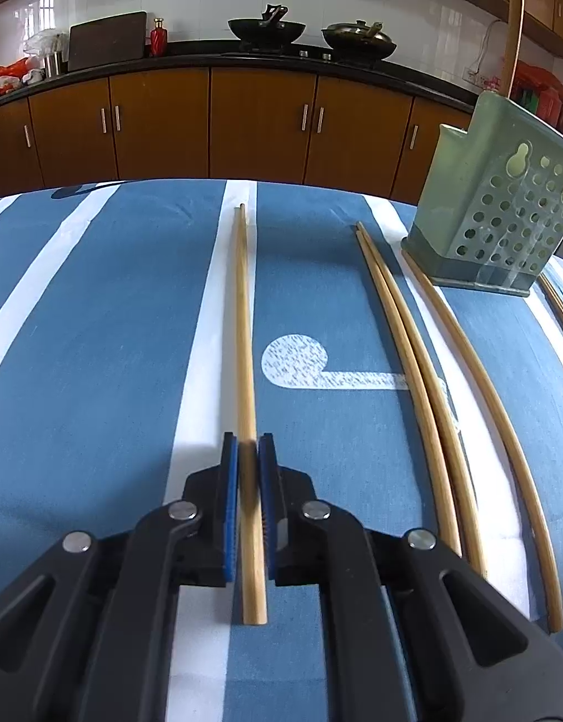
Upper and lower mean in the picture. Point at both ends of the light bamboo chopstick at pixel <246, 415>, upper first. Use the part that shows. <238, 204> and <255, 624>
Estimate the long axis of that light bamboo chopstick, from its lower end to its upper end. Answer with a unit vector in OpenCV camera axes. [-0.10, -0.77, 0.63]
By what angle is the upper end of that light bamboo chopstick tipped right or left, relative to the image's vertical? 2° left
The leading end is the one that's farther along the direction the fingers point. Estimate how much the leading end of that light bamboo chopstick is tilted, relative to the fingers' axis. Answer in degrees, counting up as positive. 35
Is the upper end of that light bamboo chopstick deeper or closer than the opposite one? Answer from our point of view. deeper
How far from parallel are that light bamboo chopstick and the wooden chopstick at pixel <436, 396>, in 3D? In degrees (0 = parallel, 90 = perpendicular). 2°
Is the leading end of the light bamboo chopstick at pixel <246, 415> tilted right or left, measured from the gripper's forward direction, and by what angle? 2° left
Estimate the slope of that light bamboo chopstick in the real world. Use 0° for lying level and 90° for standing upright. 1°
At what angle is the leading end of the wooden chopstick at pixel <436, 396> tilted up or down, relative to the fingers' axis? 37° up
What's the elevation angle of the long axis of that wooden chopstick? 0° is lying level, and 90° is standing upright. 0°
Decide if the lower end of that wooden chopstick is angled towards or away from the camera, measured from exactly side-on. towards
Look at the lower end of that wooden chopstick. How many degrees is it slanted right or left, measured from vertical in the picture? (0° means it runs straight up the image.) 18° right
